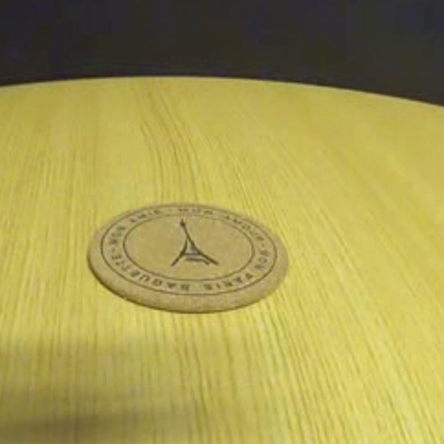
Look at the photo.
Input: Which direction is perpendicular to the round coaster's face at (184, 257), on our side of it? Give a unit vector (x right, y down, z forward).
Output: x=0.10, y=-0.85, z=-0.52
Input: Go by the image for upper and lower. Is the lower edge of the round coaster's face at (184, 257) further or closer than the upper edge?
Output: closer
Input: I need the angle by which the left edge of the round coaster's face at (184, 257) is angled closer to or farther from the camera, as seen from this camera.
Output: closer by 6 degrees
